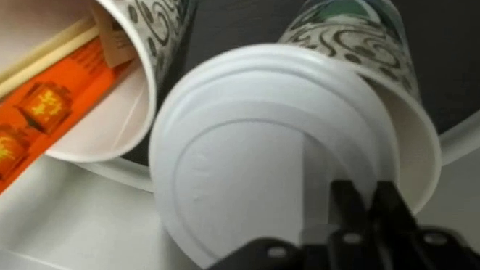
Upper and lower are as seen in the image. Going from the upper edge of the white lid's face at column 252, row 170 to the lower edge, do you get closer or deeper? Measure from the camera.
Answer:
Deeper.
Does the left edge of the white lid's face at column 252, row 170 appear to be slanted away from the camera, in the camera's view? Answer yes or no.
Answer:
Yes.
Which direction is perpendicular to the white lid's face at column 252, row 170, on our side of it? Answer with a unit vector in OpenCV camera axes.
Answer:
(-0.21, 0.43, -0.88)
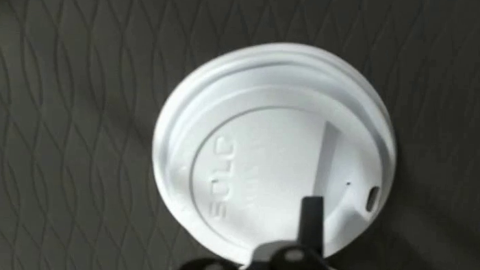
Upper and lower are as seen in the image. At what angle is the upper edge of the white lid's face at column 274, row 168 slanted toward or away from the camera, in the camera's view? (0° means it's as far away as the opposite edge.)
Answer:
Toward by 28°.
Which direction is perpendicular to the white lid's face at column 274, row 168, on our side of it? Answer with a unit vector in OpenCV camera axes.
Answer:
(-0.09, 0.41, -0.91)
